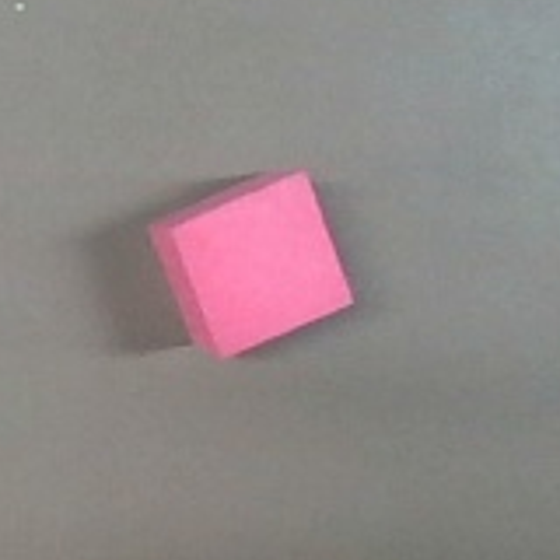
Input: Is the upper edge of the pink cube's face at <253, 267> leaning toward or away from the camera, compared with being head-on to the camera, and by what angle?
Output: Toward by 2°.
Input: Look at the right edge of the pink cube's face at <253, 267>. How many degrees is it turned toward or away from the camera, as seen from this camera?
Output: Away by 10°.
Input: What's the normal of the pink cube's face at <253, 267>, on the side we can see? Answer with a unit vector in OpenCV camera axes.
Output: [0.19, 0.04, -0.98]
